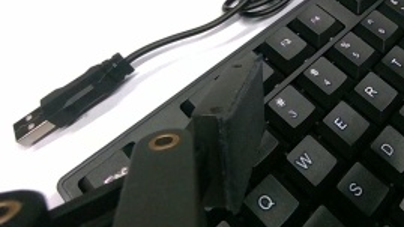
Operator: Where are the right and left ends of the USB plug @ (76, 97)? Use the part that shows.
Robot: (126, 61) and (16, 139)
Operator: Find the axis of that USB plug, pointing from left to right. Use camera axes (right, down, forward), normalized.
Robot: (0.74, -0.67, 0.06)
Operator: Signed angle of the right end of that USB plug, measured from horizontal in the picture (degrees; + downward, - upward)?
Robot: -35
